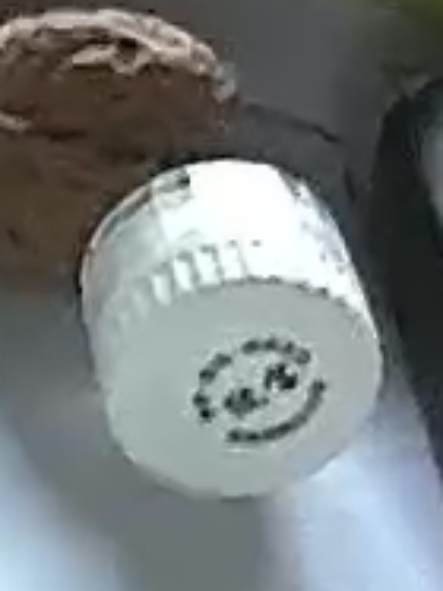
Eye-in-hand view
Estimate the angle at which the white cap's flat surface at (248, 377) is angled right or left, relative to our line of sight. 13° right.
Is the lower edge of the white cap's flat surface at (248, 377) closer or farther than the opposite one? Farther.
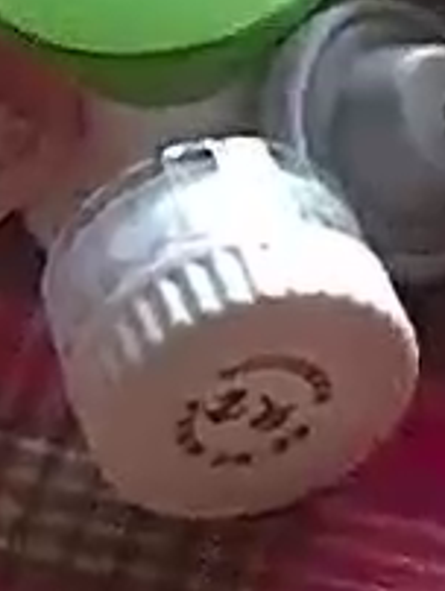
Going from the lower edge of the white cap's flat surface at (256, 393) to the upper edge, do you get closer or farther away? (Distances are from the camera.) Closer.
